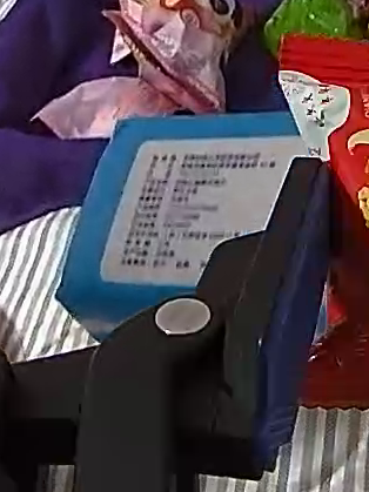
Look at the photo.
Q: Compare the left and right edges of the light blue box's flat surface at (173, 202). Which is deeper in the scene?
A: The left edge
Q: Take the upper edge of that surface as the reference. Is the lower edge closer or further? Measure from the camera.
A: Closer
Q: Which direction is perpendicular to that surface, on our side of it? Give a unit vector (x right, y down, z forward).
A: (-0.40, -0.51, -0.76)
